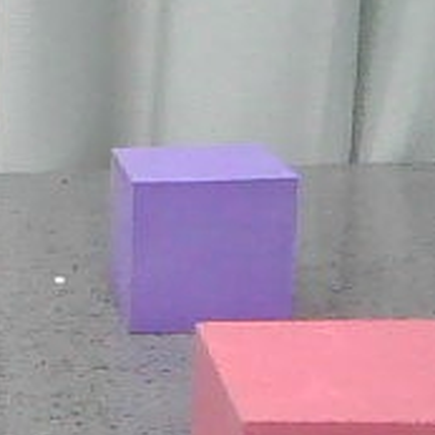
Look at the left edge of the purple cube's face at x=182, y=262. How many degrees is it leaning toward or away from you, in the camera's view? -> Toward me by 3 deg
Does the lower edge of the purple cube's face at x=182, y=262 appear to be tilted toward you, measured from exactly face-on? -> No
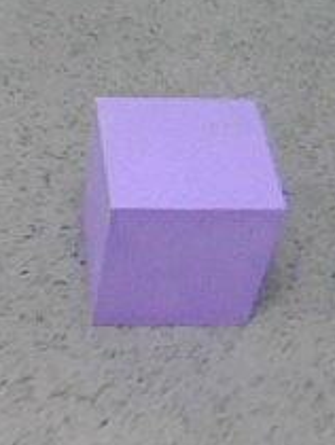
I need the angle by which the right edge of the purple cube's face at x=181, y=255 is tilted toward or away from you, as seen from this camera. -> Away from me by 6 deg
